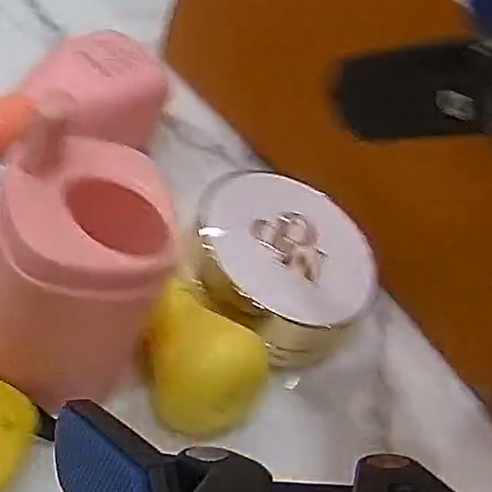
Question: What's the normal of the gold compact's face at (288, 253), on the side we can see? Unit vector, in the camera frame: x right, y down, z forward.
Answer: [0.33, -0.65, -0.68]

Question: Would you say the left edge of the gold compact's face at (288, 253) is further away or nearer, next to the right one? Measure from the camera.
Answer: nearer

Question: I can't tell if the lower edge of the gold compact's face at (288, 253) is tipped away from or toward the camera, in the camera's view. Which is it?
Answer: toward the camera

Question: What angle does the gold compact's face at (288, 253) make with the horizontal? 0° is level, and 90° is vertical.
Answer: 4°

